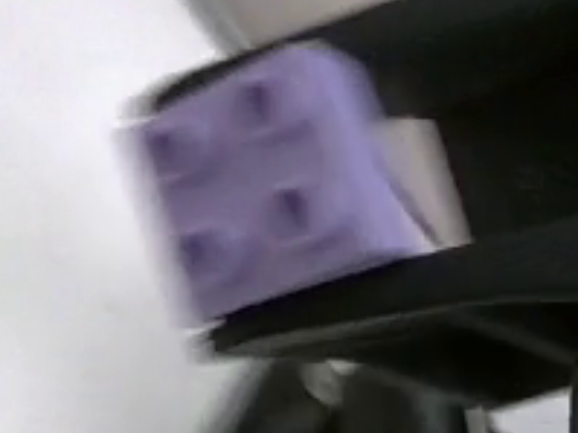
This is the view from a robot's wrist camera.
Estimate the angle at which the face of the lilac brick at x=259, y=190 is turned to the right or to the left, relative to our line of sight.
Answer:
Left by 19 deg.
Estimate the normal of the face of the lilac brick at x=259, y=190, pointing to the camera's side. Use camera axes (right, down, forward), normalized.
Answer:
[-0.29, -0.01, -0.96]
